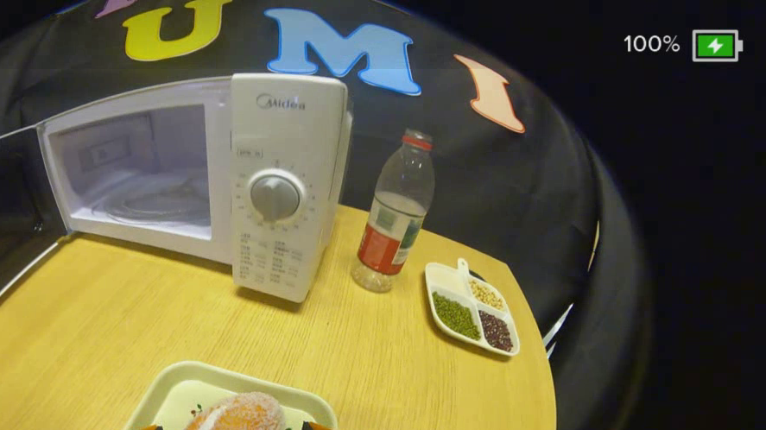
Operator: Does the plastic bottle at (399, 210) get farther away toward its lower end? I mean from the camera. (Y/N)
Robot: Y
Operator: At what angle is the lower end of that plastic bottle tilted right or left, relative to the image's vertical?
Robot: left by 19°
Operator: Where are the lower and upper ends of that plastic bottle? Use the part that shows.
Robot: (367, 289) and (419, 132)
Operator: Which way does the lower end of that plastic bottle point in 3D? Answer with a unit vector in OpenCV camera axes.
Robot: x=-0.31, y=0.92, z=0.24
